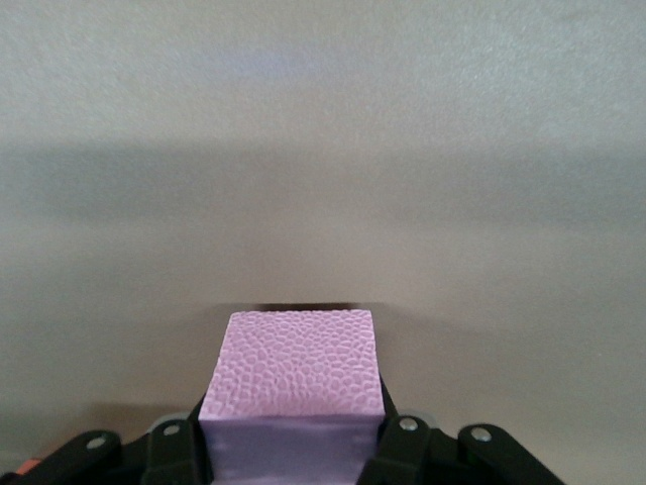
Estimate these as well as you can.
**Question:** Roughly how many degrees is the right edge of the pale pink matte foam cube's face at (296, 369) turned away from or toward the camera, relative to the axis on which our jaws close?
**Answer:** 0°

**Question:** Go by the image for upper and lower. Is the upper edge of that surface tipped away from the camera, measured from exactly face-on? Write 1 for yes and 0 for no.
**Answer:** 1

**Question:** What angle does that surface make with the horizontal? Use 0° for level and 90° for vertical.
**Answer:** 84°

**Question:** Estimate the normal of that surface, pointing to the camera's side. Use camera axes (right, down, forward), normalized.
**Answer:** x=0.00, y=-0.91, z=-0.40

